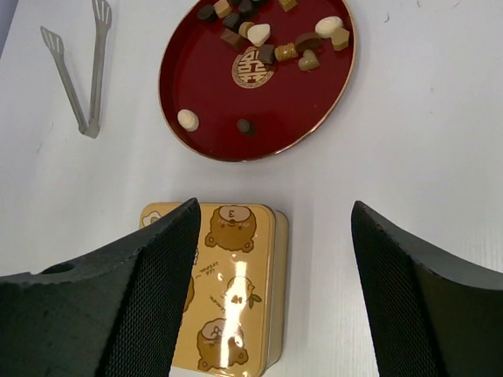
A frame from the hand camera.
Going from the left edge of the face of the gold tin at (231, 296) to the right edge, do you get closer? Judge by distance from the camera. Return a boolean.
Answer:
True
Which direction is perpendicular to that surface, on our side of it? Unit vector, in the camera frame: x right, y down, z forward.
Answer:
(-0.41, -0.19, -0.89)
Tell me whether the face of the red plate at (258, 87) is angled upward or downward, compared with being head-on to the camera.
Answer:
Upward.
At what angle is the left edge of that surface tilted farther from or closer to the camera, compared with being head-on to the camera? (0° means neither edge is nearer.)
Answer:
26 deg farther from the camera.
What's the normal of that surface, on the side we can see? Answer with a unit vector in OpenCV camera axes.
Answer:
(-0.42, -0.17, -0.89)
